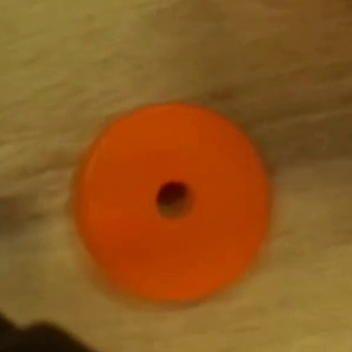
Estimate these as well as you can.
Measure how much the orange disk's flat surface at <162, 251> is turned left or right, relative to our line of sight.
10 deg right
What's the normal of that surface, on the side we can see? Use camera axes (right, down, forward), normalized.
x=0.19, y=-0.03, z=-0.98
